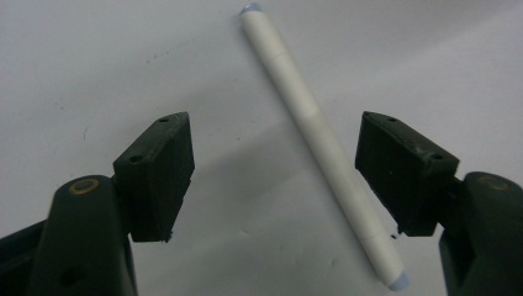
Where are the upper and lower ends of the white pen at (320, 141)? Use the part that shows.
(246, 6) and (401, 289)
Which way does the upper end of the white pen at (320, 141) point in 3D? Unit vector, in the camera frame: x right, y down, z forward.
x=-0.48, y=-0.88, z=0.03
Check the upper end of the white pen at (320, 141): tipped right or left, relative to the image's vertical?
left
